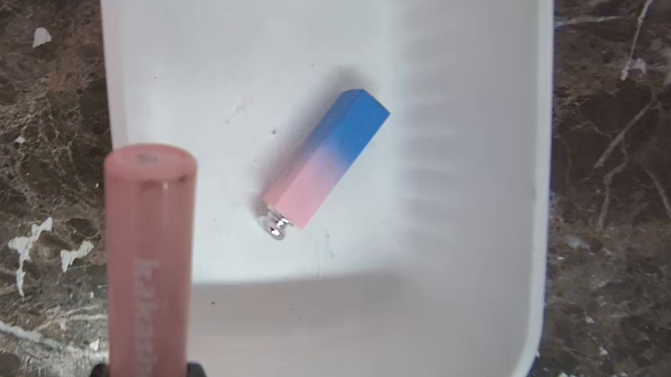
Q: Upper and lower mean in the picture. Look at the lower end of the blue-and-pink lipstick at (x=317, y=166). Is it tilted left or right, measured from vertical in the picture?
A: left
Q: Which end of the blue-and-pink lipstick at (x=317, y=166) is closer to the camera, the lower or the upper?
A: the lower end
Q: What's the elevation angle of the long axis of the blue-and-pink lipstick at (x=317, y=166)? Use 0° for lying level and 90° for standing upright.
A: 0 degrees
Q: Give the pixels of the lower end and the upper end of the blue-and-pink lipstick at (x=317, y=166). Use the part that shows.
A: (x=267, y=230) and (x=372, y=95)
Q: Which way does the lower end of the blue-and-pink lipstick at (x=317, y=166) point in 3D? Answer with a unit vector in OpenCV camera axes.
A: x=-0.60, y=0.78, z=-0.16
